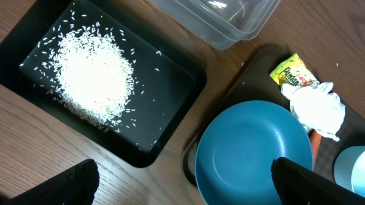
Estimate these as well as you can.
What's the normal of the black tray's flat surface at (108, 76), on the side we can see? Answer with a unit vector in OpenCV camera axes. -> (0.14, -0.03, -0.99)
